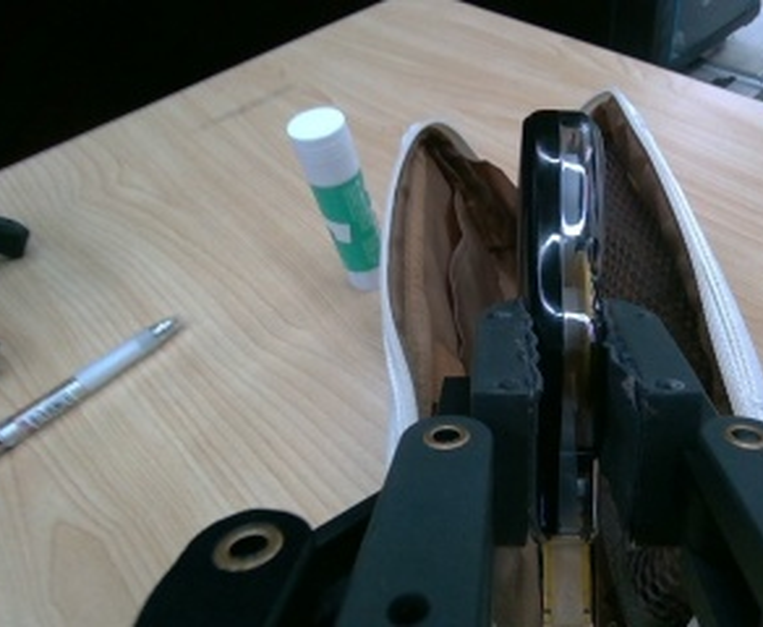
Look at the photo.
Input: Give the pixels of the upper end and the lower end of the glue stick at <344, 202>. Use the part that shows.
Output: <312, 109> and <375, 288>
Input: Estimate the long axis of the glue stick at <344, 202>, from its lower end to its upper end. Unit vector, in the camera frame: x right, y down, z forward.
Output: (-0.23, -0.66, -0.72)
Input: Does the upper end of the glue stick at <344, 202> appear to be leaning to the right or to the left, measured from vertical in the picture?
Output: left
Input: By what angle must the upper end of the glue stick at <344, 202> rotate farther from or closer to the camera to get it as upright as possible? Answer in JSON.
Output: {"turn": "closer", "degrees": 1}
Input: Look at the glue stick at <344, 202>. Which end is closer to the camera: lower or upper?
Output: the upper end
